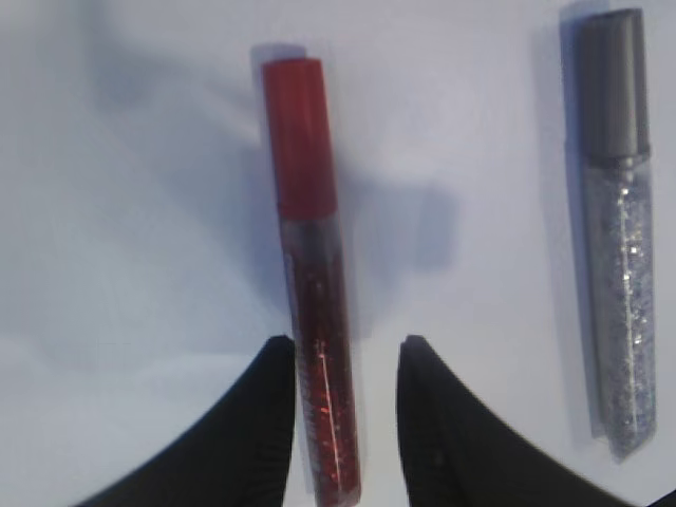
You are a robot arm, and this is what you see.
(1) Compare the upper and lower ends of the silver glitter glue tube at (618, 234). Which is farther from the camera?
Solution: Lower
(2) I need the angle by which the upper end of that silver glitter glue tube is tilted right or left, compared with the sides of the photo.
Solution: 3° left
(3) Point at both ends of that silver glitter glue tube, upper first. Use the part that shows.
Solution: (606, 13) and (630, 460)
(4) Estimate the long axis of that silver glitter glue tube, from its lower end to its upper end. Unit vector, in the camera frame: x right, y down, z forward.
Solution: x=-0.26, y=-0.87, z=-0.43
